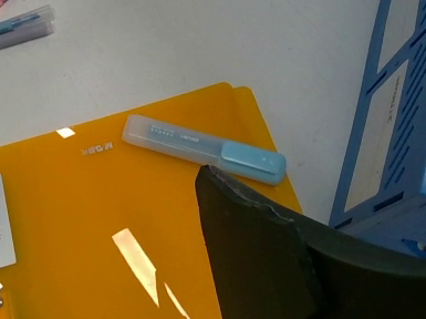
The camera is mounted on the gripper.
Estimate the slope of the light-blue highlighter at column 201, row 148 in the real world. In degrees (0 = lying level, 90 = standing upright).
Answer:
1°.
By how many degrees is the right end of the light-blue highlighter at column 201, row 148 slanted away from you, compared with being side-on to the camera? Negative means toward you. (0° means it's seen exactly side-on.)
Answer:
-3
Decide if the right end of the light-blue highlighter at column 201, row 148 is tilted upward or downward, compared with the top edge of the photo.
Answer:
Down.
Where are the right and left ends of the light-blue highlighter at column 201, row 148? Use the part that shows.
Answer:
column 285, row 173 and column 124, row 126
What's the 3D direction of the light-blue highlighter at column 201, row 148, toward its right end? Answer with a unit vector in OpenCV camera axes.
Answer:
x=0.96, y=0.28, z=-0.03
